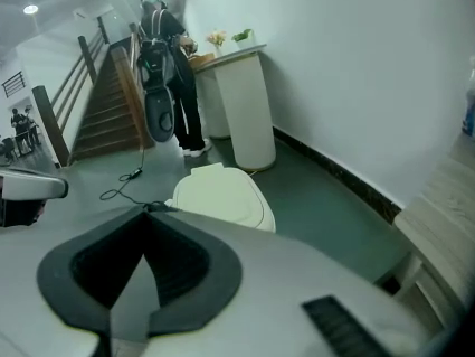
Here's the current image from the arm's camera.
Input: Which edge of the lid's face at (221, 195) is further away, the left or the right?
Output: left
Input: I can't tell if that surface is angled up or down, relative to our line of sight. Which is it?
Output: up
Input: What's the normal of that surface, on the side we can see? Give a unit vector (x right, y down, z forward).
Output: (-0.09, -0.83, -0.56)
